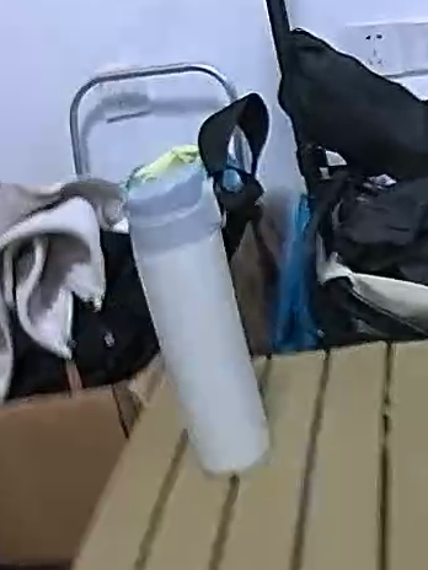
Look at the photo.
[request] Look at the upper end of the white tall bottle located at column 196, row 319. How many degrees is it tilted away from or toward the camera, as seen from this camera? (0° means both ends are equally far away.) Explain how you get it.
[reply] Ends: upper column 157, row 166; lower column 244, row 469
Axis, lower to upper (right, down, forward): [-0.25, -0.90, -0.37]
Result: 25 degrees toward.
